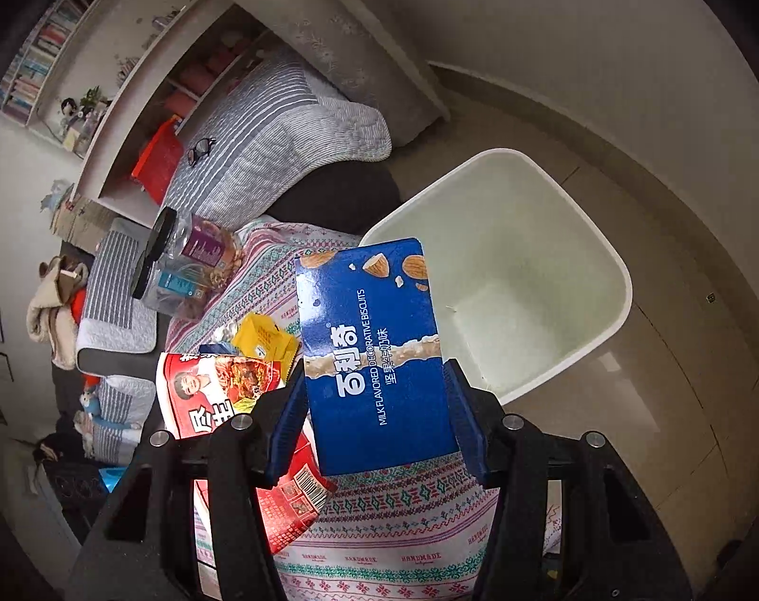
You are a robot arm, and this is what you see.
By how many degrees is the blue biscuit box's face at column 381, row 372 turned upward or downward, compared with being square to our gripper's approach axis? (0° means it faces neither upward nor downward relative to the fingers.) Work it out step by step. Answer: Normal (right, down, forward): x=0.05, y=-0.19, z=-0.98
Fingers: x=0.00, y=-0.28, z=0.96
Result: 27 deg up
